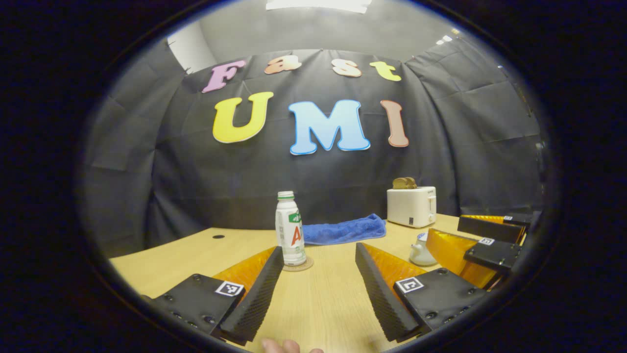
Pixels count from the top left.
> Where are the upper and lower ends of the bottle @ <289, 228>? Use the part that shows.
<284, 191> and <296, 265>
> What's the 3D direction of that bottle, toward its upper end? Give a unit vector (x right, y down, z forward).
(-0.10, -0.99, 0.08)
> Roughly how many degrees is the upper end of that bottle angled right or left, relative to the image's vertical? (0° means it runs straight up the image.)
9° left
